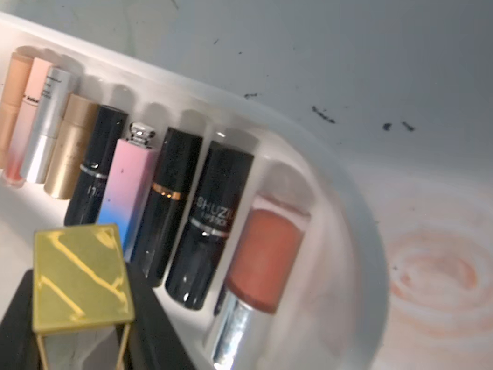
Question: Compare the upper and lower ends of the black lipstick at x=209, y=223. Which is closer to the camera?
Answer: Upper

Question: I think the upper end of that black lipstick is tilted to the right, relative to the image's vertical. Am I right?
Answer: Yes

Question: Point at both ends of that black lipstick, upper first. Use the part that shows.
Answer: x=234, y=147 and x=182, y=306

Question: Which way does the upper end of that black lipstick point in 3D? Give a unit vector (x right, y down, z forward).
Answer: x=0.34, y=-0.93, z=-0.16

